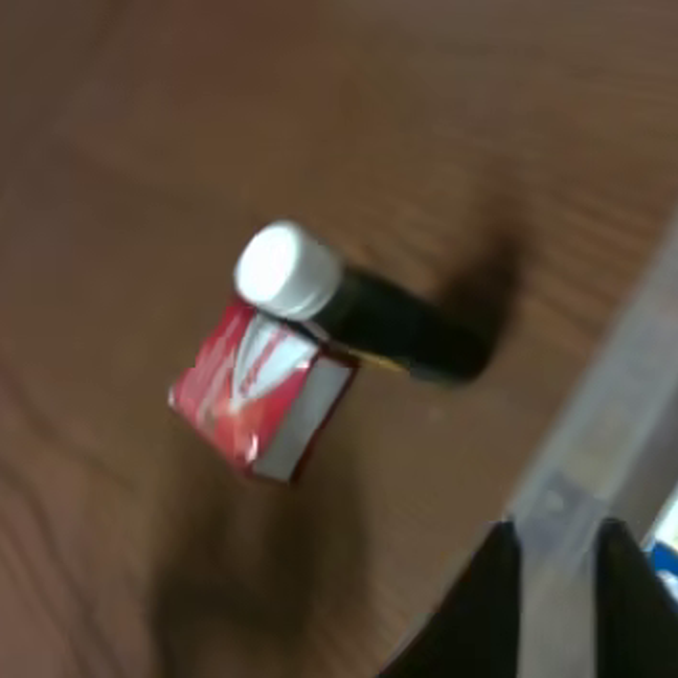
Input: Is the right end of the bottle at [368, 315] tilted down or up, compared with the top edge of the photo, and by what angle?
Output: 26 deg down
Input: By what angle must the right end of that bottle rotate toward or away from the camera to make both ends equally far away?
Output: turn it 37 deg toward the camera
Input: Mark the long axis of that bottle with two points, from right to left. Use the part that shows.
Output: [482, 371] and [241, 254]
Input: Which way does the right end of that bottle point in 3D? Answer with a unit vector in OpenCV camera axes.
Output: (0.76, 0.34, 0.55)
